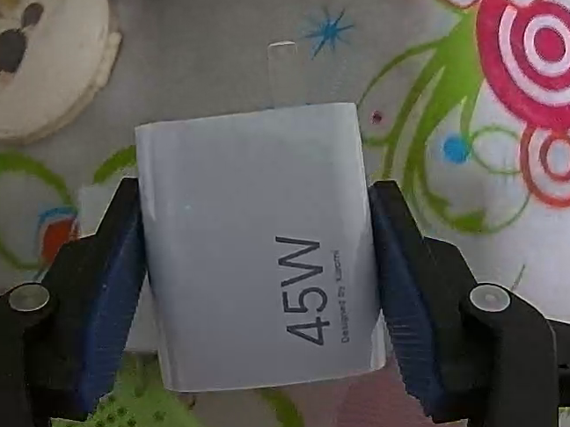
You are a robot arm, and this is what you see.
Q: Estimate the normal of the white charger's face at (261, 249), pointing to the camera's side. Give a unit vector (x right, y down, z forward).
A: (-0.02, 0.03, -1.00)
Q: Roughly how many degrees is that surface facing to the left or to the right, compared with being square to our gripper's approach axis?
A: 5 deg left
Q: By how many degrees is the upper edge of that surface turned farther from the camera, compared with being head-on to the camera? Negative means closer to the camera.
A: -5
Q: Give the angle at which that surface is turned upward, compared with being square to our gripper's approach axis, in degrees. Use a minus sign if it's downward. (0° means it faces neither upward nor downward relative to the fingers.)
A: 30
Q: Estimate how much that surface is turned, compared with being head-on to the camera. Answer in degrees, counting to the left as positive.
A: 4
